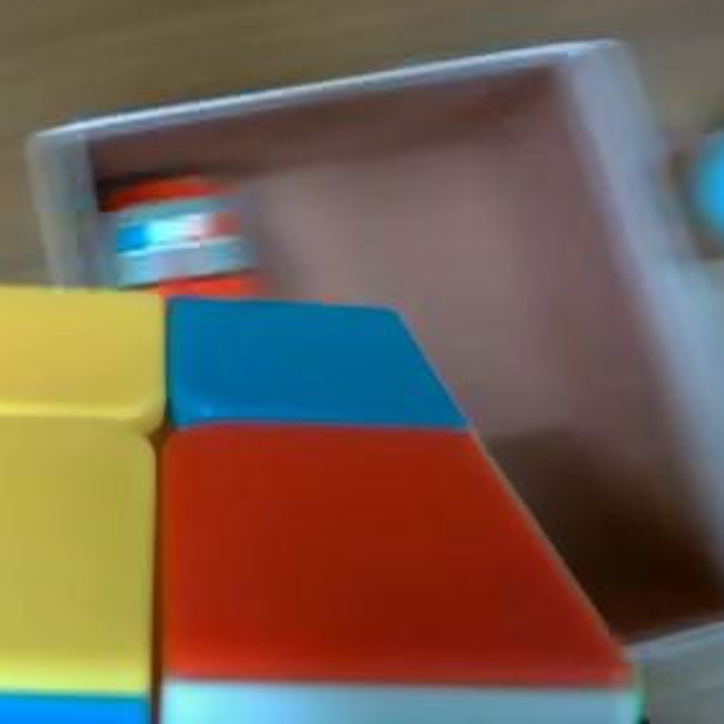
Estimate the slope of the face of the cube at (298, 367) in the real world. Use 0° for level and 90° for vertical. 53°
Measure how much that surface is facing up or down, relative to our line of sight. up by 59°
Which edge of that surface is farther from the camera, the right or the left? the right edge
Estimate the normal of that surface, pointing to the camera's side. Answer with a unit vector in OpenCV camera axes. [0.14, -0.86, -0.50]
